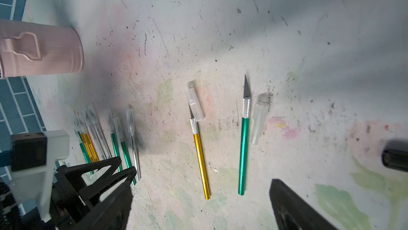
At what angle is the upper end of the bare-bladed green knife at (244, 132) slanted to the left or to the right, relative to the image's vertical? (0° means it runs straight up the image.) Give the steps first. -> Ends: upper (248, 75); lower (241, 195)
Result: 3 degrees to the right
